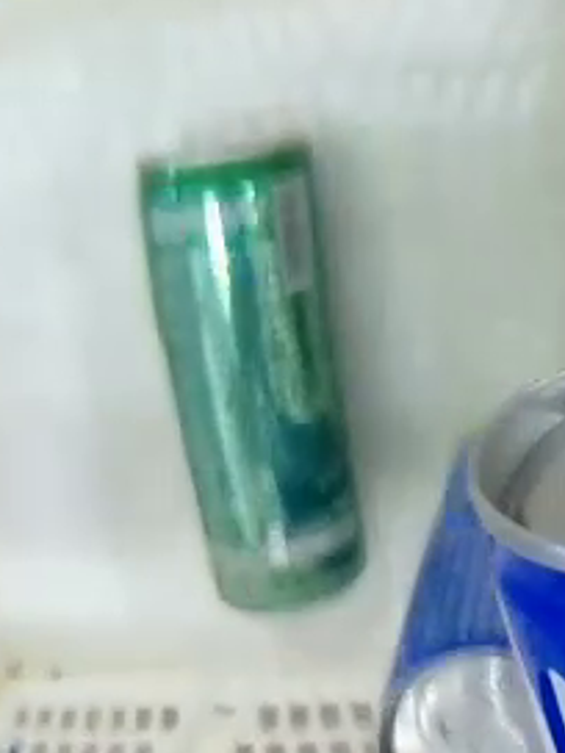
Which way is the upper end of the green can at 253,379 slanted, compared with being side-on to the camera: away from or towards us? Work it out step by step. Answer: Ends: upper 219,150; lower 304,604
Axis, lower to upper (right, down, forward): [-0.18, -0.95, -0.26]
Result: towards
